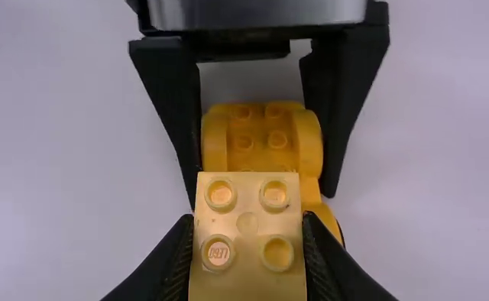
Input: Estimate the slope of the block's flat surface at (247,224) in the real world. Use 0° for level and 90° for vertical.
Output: 5°
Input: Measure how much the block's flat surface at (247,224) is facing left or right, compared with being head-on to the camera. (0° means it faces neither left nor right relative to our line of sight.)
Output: 4° left
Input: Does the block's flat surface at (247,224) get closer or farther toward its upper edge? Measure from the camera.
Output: farther
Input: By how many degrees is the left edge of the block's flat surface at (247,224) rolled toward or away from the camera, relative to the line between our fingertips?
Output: 3° away
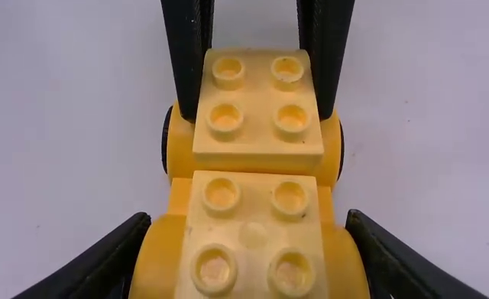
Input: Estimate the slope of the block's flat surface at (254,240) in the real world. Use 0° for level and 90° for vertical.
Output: 3°
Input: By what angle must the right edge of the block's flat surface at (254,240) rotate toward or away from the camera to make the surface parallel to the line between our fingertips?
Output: turn it 2° toward the camera
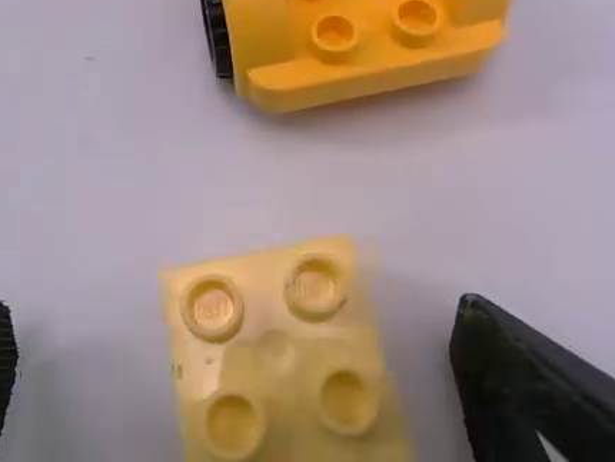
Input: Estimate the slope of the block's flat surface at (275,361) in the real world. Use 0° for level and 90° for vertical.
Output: 5°
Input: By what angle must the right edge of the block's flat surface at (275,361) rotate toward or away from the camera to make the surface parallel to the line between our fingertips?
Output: turn it 3° toward the camera
